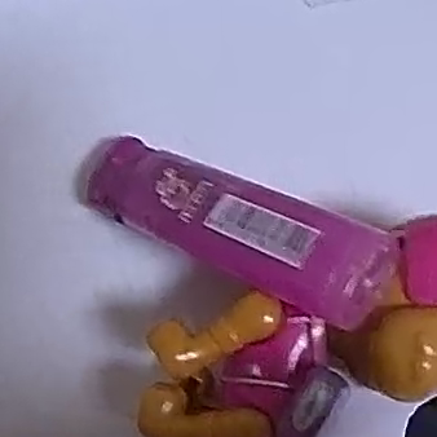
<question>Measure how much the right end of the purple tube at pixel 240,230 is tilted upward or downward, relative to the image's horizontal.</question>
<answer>down by 24°</answer>
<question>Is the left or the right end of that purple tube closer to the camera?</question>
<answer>right</answer>
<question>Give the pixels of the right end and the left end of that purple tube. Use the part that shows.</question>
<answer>387,296 and 92,164</answer>
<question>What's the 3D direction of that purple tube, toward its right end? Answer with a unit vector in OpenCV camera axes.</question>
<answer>[0.69, 0.31, -0.66]</answer>
